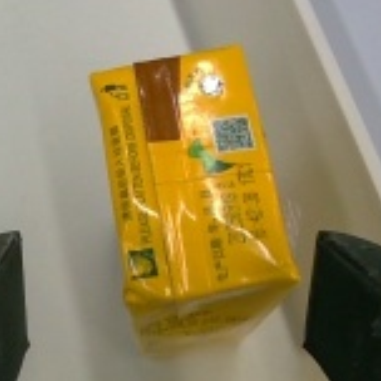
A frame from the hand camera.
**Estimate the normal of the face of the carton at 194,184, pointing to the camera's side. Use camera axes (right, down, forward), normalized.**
(0.00, -0.39, -0.92)

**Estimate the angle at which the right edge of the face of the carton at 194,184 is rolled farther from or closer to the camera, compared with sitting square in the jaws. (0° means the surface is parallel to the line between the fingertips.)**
Closer by 6°.

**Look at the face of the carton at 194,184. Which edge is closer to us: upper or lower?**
Lower.

